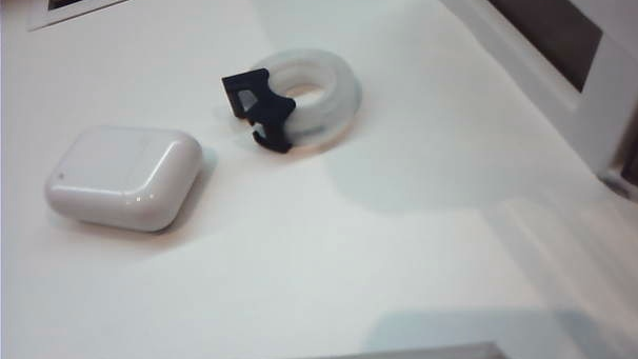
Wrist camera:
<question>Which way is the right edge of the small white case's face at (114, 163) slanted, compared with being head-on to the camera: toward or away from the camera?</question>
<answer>toward</answer>
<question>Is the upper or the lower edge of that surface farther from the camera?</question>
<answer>upper</answer>
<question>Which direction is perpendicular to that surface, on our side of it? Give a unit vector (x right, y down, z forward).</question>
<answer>(-0.16, -0.58, -0.80)</answer>
